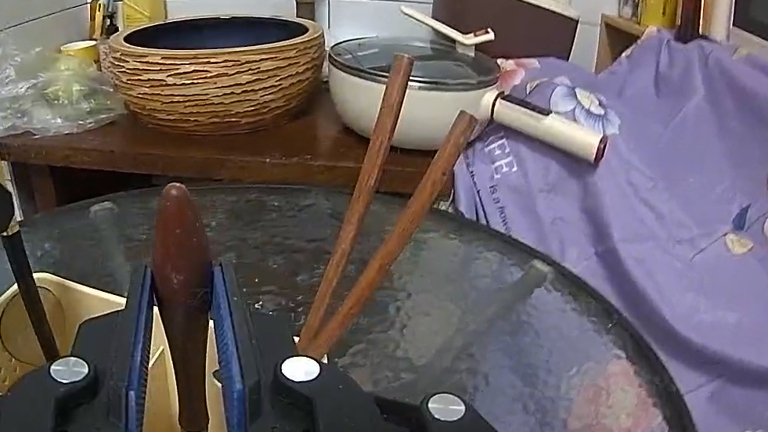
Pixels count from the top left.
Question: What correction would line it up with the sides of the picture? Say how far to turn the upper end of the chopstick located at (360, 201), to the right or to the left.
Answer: Turn it 19° left.

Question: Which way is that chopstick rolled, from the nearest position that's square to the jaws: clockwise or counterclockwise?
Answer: CW.

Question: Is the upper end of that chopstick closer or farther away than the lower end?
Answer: Closer.

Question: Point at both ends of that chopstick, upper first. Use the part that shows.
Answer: (405, 54) and (303, 343)

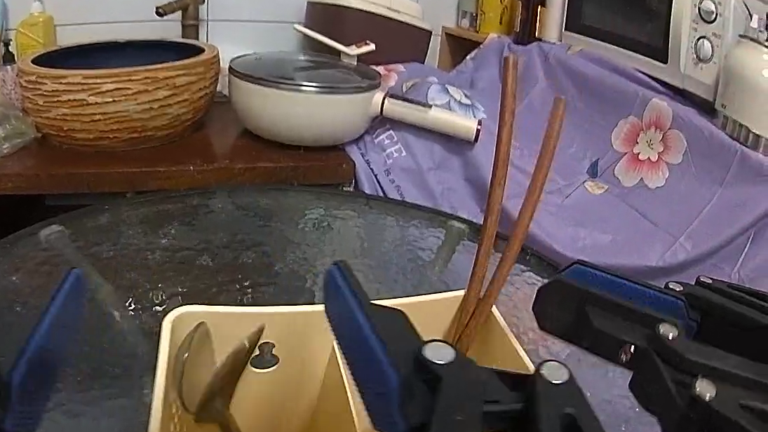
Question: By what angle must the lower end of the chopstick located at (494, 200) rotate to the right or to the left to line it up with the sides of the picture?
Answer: Turn it 11° right.

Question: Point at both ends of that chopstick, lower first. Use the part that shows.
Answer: (456, 343) and (510, 53)

